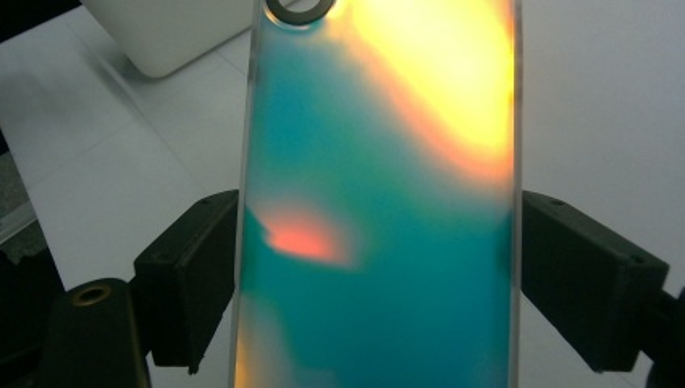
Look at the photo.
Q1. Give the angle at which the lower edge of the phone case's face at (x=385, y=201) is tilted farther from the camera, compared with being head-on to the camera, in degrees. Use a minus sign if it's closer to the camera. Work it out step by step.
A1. Normal (right, down, forward): (-0.01, -0.07, -1.00)
Result: -3

